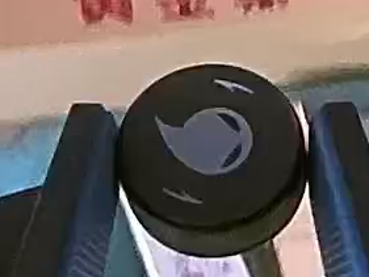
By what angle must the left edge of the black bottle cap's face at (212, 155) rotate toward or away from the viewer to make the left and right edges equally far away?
turn it away from the viewer by 3 degrees
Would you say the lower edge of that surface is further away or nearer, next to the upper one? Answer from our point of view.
nearer
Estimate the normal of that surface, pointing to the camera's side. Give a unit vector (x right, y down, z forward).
[0.02, -0.32, -0.95]
